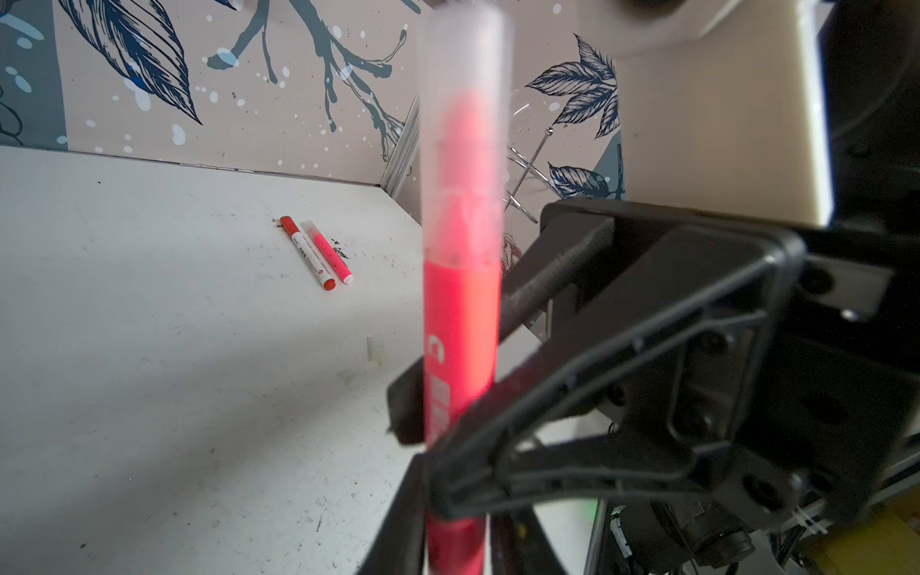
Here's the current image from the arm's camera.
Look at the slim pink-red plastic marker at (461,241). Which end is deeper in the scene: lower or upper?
the lower end

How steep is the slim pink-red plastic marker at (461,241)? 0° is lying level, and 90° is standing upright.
59 deg

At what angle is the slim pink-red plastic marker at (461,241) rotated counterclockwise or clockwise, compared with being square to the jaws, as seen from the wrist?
clockwise by 3 deg

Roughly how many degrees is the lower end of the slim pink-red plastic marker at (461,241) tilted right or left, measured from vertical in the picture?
left by 3 deg

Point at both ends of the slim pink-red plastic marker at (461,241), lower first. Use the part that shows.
(452,447) and (472,2)

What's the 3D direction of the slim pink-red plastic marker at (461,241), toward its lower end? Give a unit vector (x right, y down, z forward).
x=-0.05, y=0.97, z=0.25

